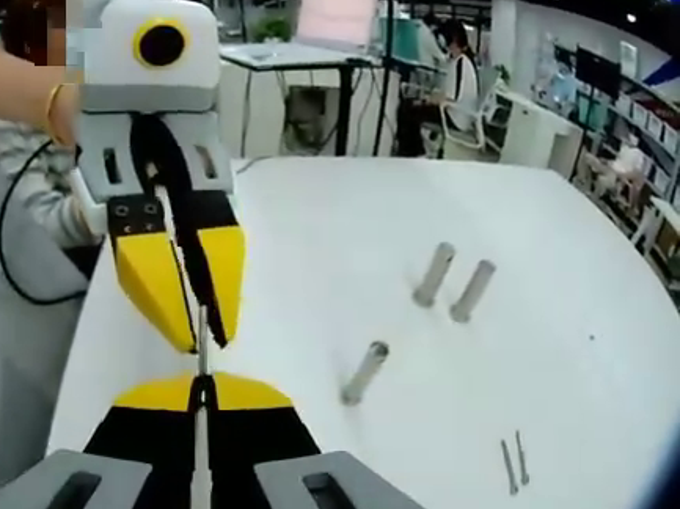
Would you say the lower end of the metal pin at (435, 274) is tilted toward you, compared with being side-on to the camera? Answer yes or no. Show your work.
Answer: Ends: lower (420, 304); upper (449, 244)
Axis, upper to lower (right, down, forward): x=-0.21, y=0.78, z=0.58
Result: No.
